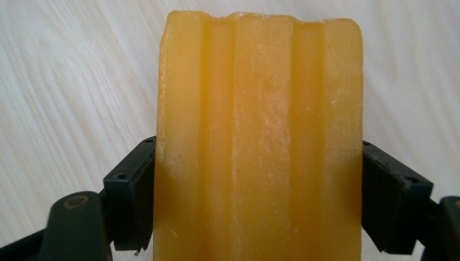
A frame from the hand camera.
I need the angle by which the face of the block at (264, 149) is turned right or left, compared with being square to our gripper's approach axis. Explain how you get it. Normal (right, down, forward): (-0.01, -0.08, -1.00)
Fingers: (-0.01, -0.31, 0.95)
Result: Left by 1 degree
